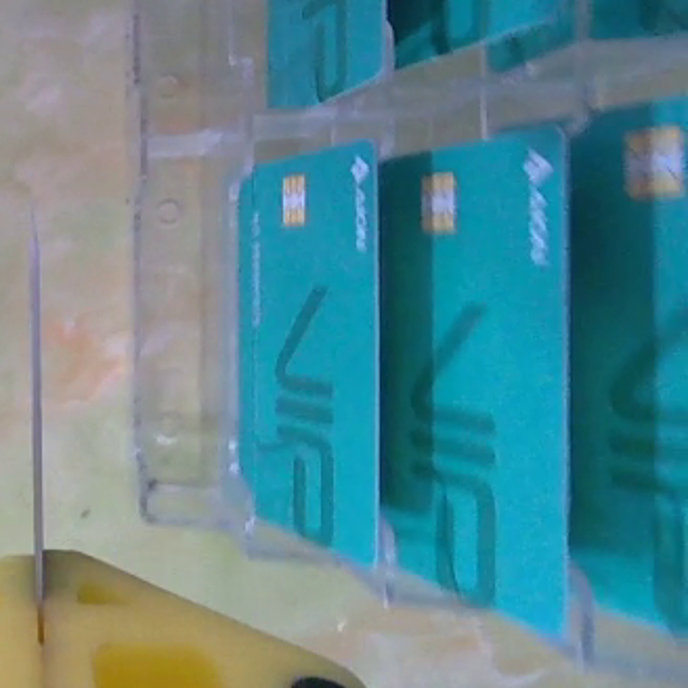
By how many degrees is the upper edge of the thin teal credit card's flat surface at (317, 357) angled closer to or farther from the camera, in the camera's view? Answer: 4 degrees closer
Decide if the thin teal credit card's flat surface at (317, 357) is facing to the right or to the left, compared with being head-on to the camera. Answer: left
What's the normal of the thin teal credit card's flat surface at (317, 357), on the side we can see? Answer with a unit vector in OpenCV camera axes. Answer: (-0.77, 0.03, -0.64)
